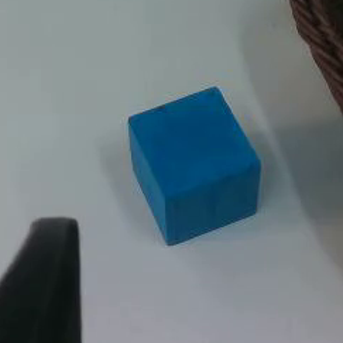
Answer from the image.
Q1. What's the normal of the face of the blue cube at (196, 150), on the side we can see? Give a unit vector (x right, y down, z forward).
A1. x=-0.02, y=-0.50, z=-0.86

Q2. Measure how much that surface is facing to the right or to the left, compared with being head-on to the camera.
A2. 0°

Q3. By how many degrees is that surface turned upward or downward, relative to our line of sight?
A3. 32° upward

